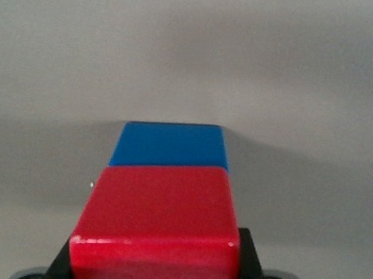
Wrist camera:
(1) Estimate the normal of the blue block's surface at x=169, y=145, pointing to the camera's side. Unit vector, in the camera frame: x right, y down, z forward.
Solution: (0.03, -0.89, -0.46)
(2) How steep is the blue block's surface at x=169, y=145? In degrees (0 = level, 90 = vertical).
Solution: 86 degrees
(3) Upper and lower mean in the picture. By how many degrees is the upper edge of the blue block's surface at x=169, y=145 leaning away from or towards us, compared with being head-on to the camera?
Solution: away from us by 62 degrees
